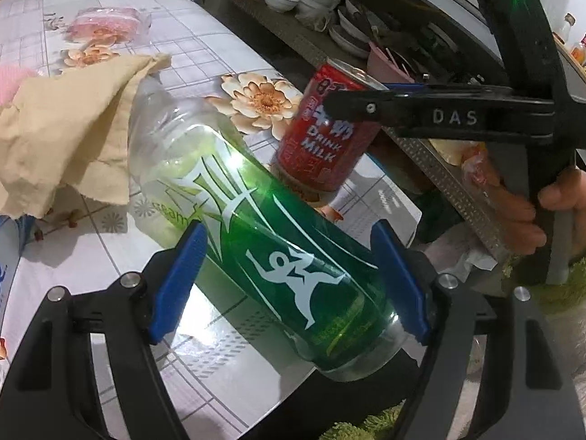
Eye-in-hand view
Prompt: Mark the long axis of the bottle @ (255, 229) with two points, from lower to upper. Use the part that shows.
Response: (394, 354) and (132, 87)

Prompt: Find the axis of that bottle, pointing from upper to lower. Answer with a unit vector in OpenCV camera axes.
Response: x=0.71, y=0.69, z=-0.09

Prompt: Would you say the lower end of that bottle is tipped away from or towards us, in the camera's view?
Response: Towards.

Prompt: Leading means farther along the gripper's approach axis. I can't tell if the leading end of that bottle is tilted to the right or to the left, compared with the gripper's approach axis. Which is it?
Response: Left.

